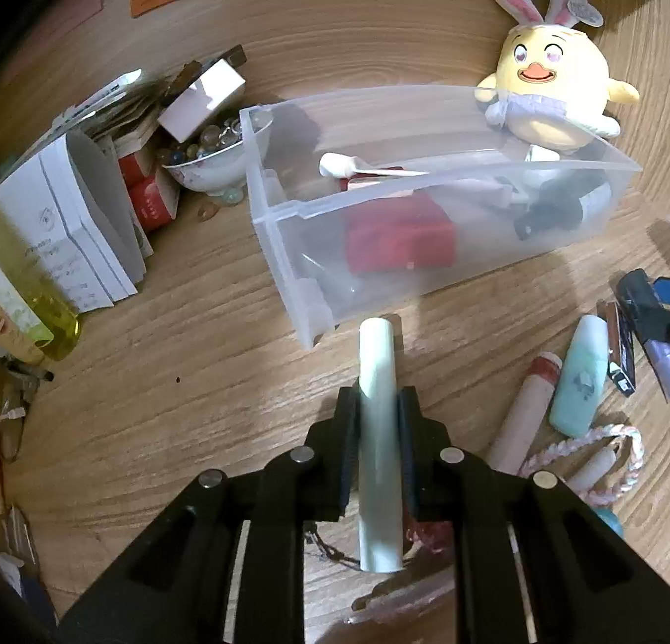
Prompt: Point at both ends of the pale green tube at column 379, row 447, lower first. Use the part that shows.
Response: column 384, row 573 and column 375, row 317

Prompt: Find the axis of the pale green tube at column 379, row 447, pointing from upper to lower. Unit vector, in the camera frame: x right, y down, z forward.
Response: [-0.05, 0.83, -0.56]

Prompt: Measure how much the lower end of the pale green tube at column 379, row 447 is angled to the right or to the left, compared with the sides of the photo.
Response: 2° right

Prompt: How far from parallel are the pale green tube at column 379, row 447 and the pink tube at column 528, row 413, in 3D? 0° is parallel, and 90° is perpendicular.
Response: 37°

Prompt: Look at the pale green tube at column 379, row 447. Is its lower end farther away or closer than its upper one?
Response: Closer

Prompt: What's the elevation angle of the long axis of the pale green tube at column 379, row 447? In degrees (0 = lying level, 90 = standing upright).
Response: 0°

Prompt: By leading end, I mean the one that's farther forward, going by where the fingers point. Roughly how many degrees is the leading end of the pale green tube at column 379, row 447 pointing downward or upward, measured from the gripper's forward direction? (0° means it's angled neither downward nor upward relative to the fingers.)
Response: 40° up

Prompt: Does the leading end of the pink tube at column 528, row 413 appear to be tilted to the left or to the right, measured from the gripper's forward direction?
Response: Right

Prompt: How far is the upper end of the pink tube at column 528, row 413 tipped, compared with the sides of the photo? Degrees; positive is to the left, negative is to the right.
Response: -24

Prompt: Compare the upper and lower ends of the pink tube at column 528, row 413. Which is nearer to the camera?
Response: Lower

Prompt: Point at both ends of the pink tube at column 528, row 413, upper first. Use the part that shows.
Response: column 552, row 352 and column 499, row 471

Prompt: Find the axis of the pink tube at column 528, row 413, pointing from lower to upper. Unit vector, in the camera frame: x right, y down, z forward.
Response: [0.63, -0.70, 0.33]

